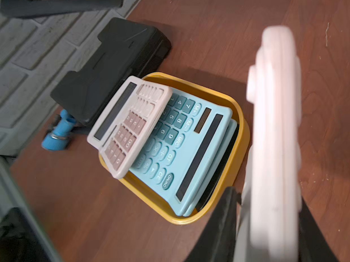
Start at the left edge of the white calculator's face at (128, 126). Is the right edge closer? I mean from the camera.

Yes

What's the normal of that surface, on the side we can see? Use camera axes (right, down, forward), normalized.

(-0.77, -0.36, -0.53)

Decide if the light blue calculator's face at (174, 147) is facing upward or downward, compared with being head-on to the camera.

Upward

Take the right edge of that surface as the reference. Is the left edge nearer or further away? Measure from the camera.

Further away

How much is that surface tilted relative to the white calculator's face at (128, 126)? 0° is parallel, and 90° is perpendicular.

14 degrees

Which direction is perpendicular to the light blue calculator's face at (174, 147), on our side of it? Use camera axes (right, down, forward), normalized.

(-0.63, -0.31, -0.71)

